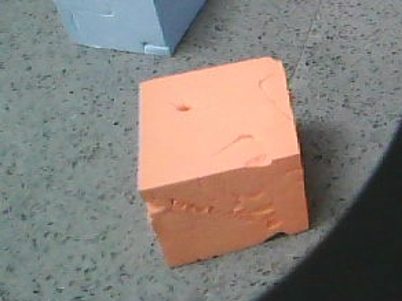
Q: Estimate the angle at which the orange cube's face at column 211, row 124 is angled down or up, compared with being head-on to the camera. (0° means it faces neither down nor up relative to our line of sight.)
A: up by 40 deg
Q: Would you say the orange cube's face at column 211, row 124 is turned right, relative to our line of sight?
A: no
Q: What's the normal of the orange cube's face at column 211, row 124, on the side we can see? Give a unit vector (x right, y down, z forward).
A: (-0.17, -0.60, -0.78)
